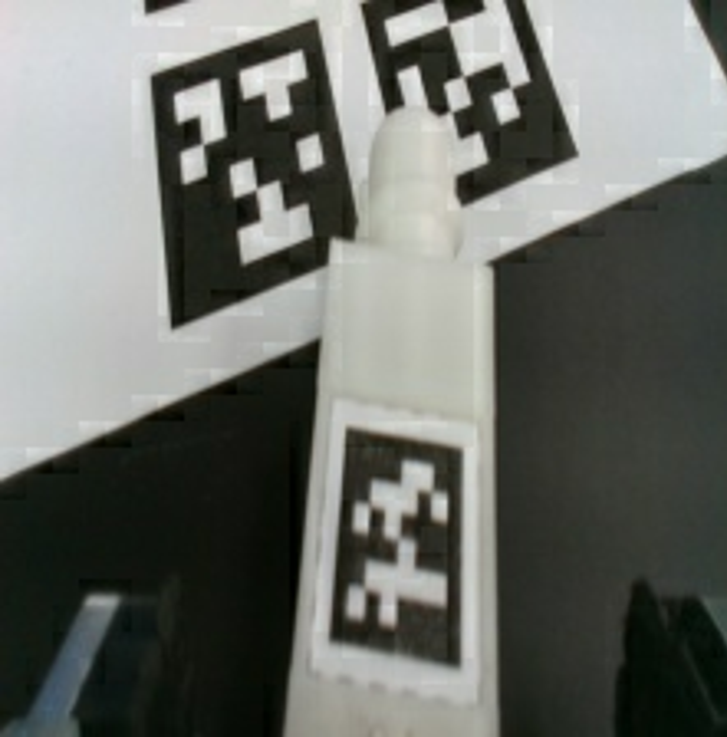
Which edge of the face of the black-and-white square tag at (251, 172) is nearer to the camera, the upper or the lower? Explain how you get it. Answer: Normal (right, down, forward): (0.00, -0.47, -0.88)
Result: Lower
